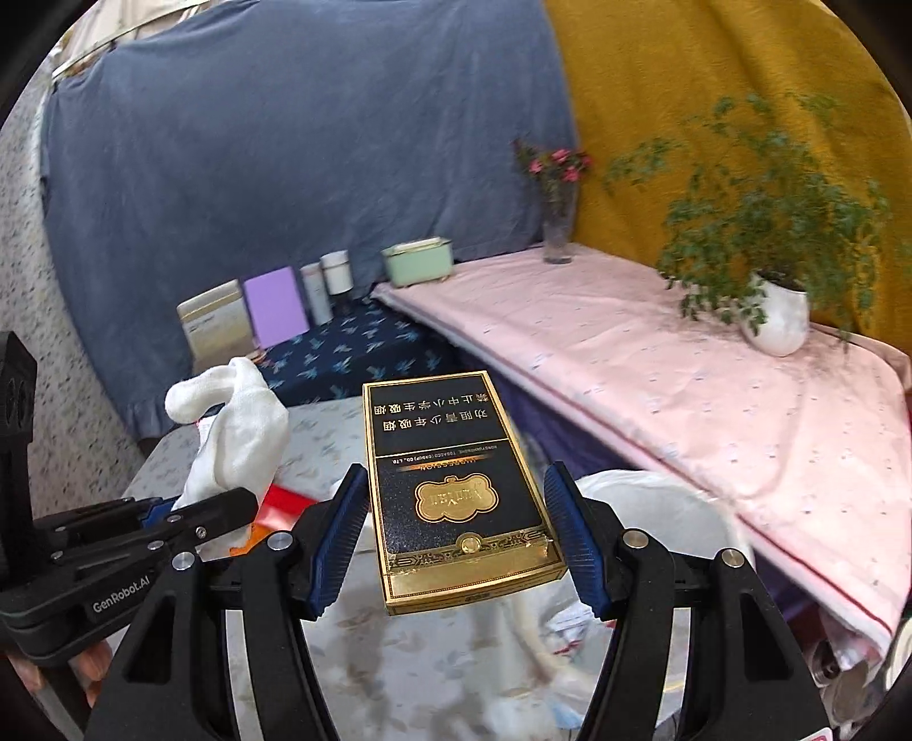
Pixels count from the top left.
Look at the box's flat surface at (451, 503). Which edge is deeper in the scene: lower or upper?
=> The upper edge
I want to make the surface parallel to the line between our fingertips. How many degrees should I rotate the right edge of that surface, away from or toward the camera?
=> Turn it toward the camera by 1°
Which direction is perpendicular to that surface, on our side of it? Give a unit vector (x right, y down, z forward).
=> (0.02, -0.73, -0.68)
